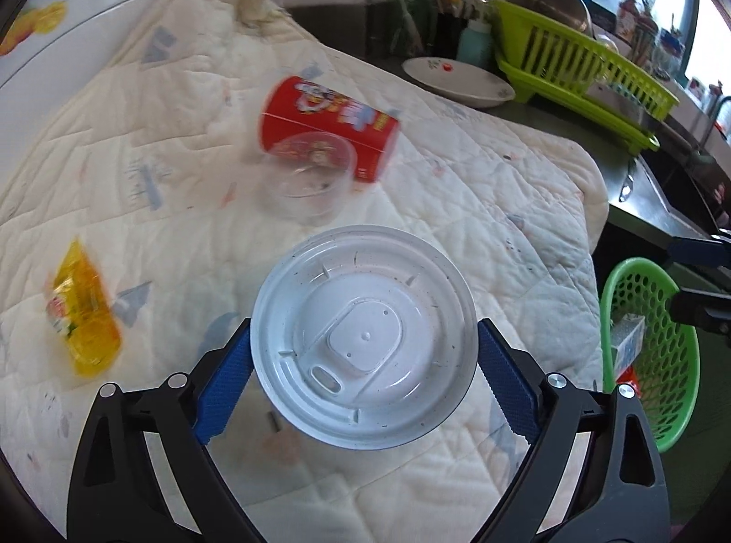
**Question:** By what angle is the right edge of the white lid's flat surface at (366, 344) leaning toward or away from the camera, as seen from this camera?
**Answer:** 1 deg away.

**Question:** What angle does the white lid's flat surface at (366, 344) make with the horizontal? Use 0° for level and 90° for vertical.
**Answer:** 9 deg.

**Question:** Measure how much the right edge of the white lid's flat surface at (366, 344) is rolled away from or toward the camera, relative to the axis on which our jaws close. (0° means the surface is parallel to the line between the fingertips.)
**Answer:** 0 deg.

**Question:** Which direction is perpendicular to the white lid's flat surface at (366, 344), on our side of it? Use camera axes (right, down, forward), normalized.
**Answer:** x=0.01, y=-0.34, z=-0.94

